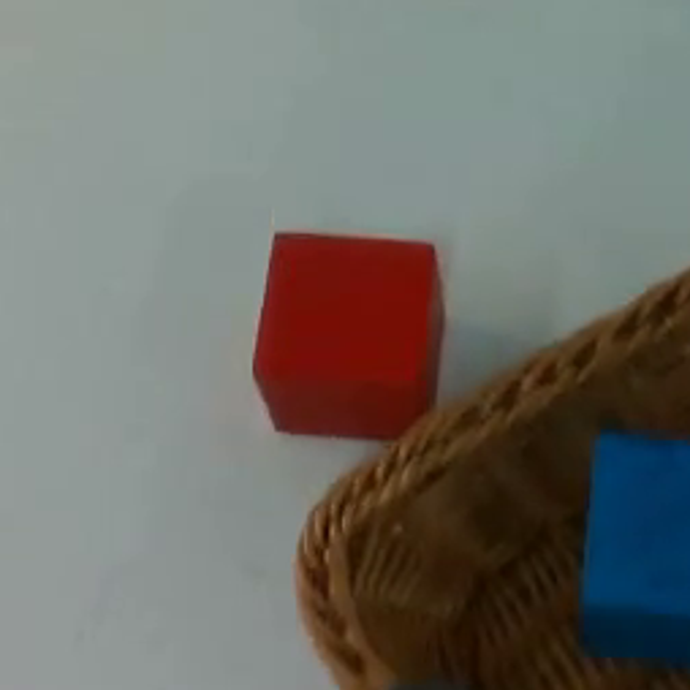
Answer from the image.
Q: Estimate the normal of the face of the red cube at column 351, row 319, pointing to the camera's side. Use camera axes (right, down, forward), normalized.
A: x=-0.12, y=-0.41, z=-0.90
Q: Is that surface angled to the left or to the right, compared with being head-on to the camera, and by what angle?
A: To the left by 8°.
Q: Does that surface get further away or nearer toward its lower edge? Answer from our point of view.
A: Nearer.
